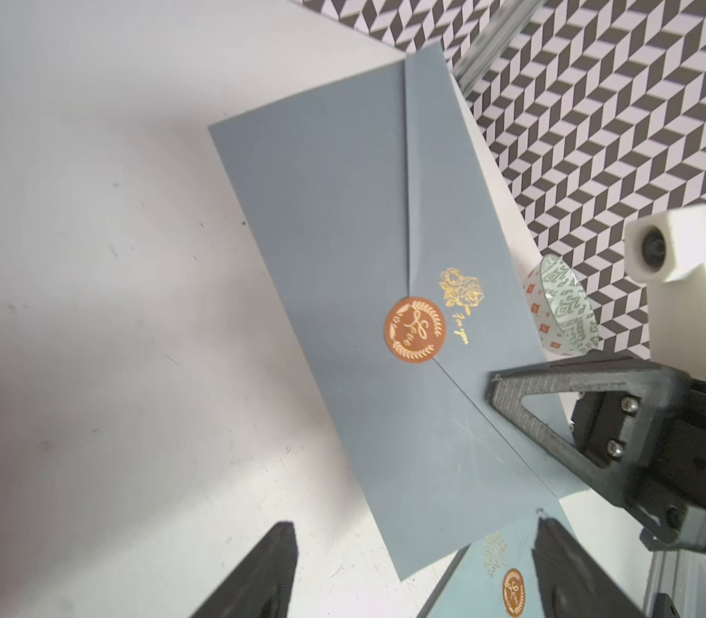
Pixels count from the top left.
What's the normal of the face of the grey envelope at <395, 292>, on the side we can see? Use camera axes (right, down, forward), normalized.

x=-0.03, y=-0.01, z=-1.00

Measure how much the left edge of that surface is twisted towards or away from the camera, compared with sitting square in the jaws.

6° towards the camera.

